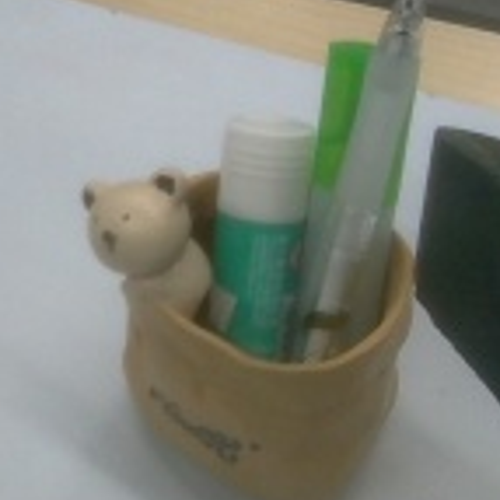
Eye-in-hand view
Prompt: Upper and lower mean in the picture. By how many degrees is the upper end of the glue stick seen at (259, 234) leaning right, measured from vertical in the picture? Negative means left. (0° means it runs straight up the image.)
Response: 5

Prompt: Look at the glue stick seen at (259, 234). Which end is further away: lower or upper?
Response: Lower.

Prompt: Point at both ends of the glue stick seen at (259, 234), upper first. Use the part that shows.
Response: (269, 118) and (249, 354)

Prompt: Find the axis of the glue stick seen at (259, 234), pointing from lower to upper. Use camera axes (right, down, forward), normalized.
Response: [0.09, -0.94, -0.32]

